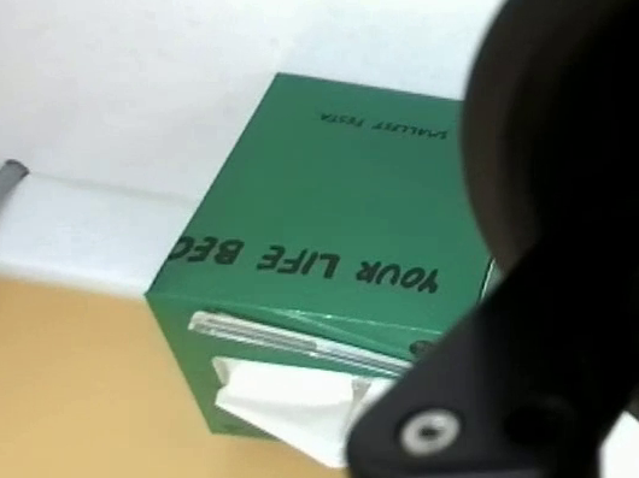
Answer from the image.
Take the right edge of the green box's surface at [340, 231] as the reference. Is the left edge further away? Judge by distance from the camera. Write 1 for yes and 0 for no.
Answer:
1
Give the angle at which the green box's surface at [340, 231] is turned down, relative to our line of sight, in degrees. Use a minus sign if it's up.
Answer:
-37
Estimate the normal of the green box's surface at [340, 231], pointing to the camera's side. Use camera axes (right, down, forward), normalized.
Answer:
[-0.15, -0.59, -0.80]
